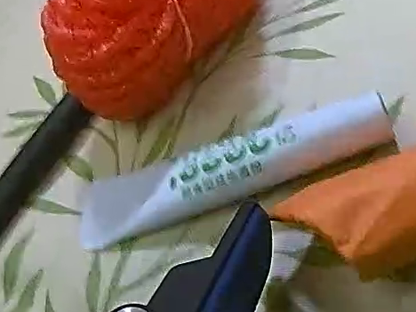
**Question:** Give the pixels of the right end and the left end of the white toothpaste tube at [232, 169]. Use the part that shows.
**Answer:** [391, 110] and [74, 226]

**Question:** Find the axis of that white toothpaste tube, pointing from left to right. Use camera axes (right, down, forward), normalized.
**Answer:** [0.85, -0.33, -0.41]

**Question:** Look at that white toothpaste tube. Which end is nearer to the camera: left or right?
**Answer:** Right.

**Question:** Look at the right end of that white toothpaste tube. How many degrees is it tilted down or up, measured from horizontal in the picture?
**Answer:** 20° up.

